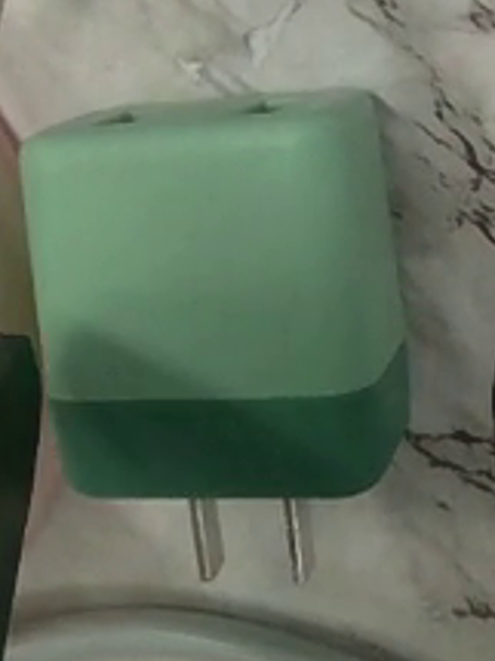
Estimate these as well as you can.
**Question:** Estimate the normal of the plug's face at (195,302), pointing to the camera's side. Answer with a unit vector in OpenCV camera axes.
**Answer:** x=-0.29, y=0.26, z=-0.92

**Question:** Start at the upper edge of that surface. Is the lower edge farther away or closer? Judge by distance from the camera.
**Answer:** Farther away.

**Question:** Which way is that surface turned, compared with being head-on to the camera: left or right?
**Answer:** Left.

